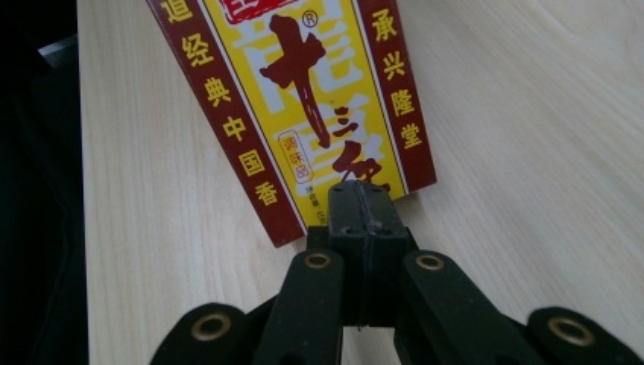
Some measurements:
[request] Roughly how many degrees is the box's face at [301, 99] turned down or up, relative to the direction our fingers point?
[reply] 5° down
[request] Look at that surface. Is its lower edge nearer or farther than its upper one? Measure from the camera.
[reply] farther
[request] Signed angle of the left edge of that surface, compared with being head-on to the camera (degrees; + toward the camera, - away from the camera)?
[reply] 6
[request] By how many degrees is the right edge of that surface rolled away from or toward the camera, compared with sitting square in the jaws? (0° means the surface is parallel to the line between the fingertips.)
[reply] 9° away
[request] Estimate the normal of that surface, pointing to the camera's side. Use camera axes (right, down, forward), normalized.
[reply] x=0.16, y=0.38, z=-0.91
